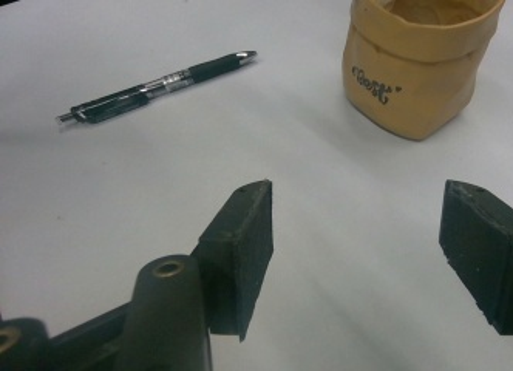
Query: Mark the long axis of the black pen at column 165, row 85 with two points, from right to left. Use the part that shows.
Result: column 256, row 52 and column 59, row 124
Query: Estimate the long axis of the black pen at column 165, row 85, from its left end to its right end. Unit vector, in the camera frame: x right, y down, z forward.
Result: [0.89, -0.44, 0.09]
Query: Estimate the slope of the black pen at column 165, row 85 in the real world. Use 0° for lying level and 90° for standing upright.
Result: 1°
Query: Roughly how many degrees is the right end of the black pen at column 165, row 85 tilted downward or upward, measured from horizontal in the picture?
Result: 20° up
